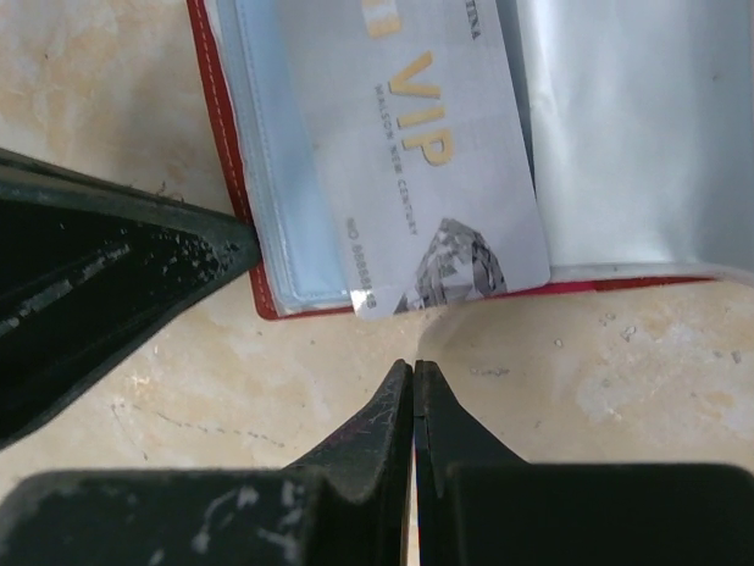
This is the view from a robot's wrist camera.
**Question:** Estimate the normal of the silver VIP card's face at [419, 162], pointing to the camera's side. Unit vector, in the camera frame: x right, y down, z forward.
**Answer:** x=-0.26, y=0.21, z=-0.94

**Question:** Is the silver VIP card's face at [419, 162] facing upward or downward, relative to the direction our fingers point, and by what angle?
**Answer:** up by 36°

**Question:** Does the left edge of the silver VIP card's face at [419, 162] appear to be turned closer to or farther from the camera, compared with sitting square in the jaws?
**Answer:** farther

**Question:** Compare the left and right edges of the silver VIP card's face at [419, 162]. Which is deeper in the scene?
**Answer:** left

